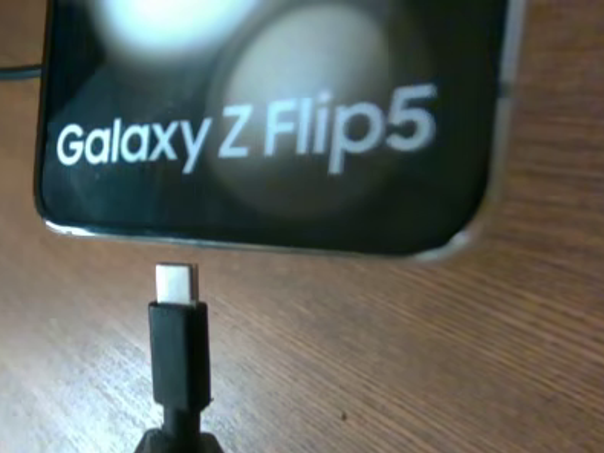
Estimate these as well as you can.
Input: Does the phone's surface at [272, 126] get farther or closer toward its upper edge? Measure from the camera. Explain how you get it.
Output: Normal (right, down, forward): [-0.35, -0.11, -0.93]
Result: farther
